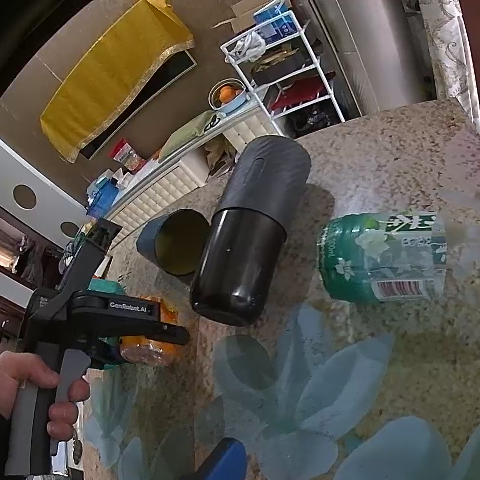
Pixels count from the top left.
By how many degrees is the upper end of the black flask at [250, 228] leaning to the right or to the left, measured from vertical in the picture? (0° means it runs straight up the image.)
To the right by 18°

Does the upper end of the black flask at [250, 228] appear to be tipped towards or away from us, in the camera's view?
Away from us

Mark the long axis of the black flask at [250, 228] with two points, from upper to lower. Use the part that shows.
[286, 137] and [224, 323]

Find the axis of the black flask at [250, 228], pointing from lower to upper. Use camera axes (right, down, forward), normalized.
[0.27, -0.89, 0.37]

